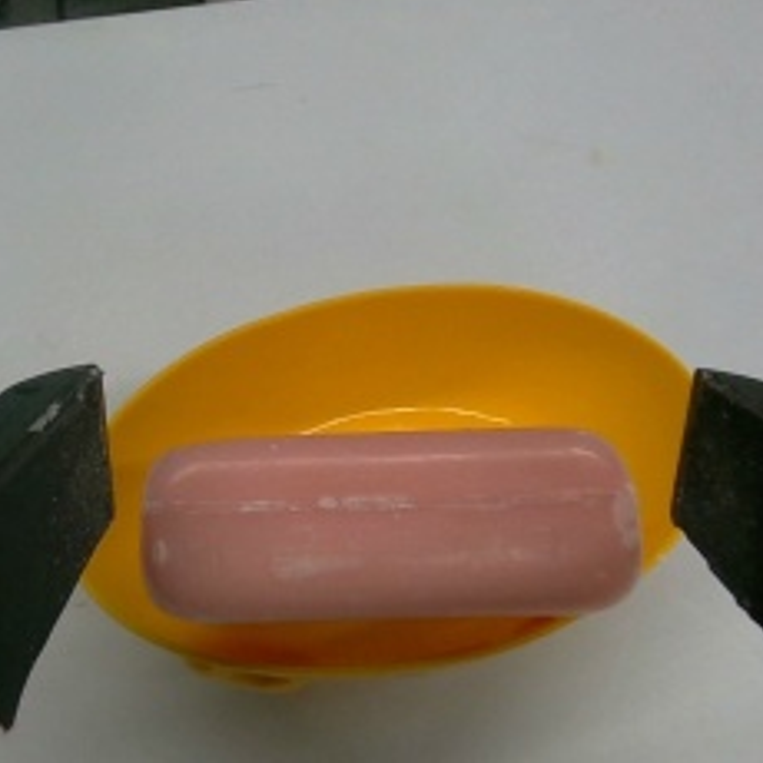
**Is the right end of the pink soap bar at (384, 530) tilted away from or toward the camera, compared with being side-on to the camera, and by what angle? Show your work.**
Ends: right (638, 528); left (142, 531)
Axis, left to right (right, down, forward): (1.00, 0.00, 0.09)
Result: 6° away

